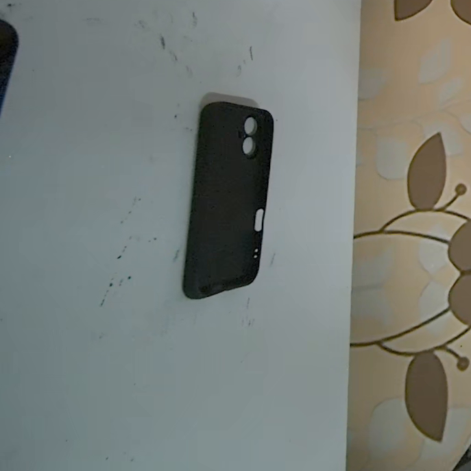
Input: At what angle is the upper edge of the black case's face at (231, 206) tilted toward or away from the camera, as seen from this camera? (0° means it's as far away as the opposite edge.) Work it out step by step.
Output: Normal (right, down, forward): [0.85, -0.03, -0.53]
Result: Away from the camera by 4°.
